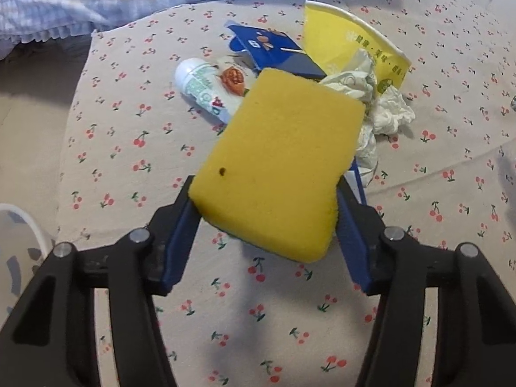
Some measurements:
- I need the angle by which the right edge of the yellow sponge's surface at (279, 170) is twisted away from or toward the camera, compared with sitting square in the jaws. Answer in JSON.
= {"direction": "away", "degrees": 3}
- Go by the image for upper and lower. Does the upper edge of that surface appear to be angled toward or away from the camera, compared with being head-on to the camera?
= Away.
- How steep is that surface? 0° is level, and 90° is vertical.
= 4 degrees.
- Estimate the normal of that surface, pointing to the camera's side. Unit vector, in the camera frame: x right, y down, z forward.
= (0.03, -0.32, -0.95)
